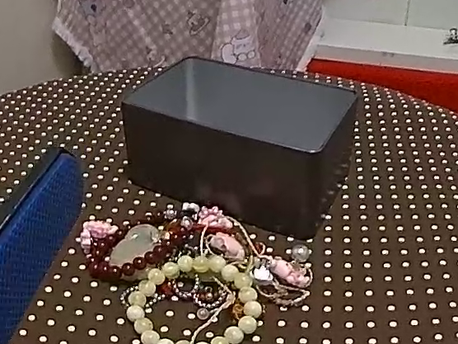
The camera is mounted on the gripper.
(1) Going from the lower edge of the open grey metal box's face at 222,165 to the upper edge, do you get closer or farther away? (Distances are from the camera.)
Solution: closer
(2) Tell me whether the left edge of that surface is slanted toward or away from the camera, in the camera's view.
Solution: away
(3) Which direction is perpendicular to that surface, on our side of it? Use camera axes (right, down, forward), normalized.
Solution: x=-0.44, y=0.51, z=-0.74
